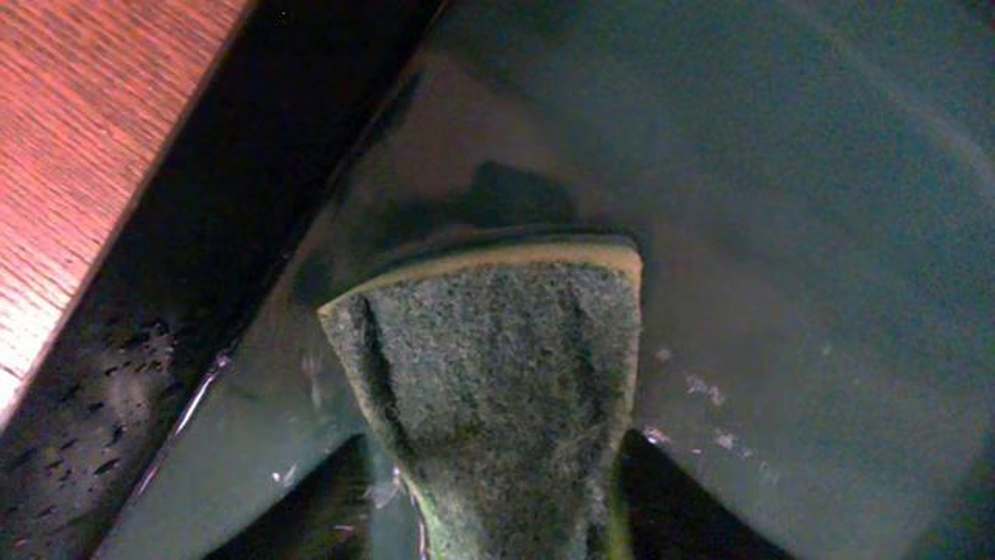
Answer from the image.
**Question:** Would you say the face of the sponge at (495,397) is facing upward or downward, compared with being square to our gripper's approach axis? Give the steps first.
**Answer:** Normal (right, down, forward): x=-0.04, y=0.19, z=-0.98
Fingers: x=0.01, y=-0.44, z=0.90
Result: Up.

